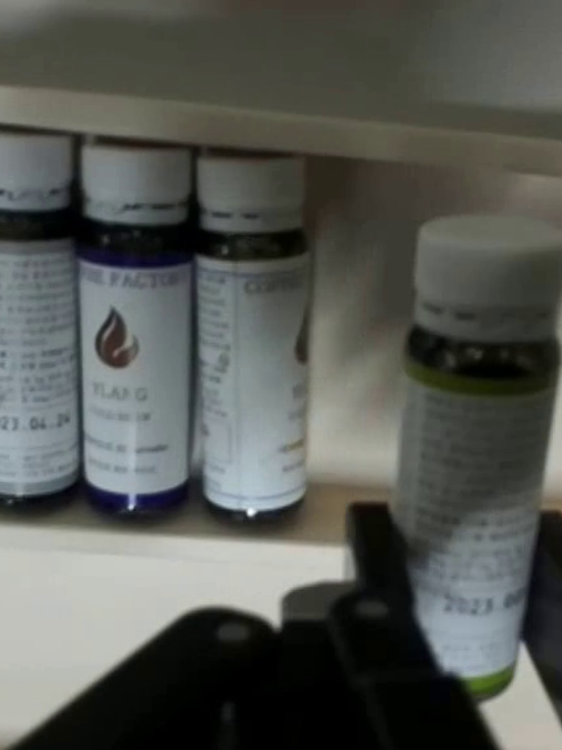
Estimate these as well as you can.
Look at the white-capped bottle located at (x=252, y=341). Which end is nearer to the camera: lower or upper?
Upper.

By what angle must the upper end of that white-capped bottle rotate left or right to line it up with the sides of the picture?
Turn it 1 deg right.

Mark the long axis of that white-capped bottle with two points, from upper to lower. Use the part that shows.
(x=247, y=152) and (x=257, y=520)

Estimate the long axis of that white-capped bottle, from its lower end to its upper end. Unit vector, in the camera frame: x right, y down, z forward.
x=-0.01, y=-0.95, z=-0.32

